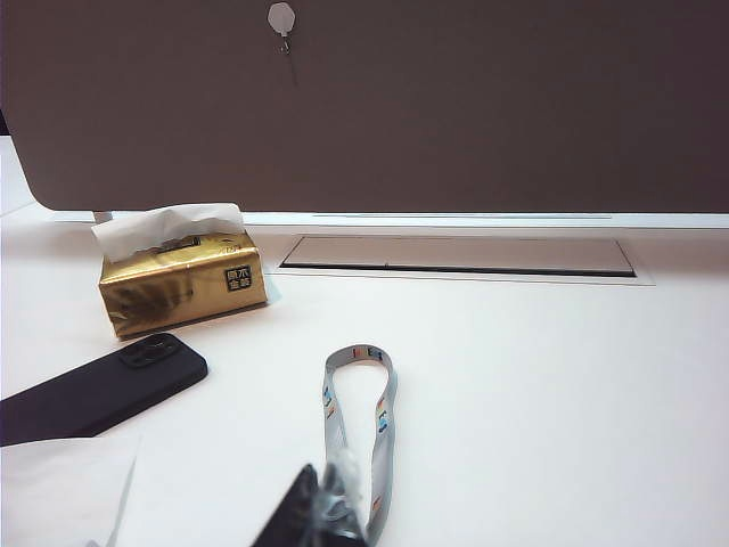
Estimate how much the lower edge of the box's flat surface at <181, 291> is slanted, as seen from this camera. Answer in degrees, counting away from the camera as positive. 25
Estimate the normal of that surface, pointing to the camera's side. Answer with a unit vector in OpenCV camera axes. x=0.37, y=0.39, z=-0.84
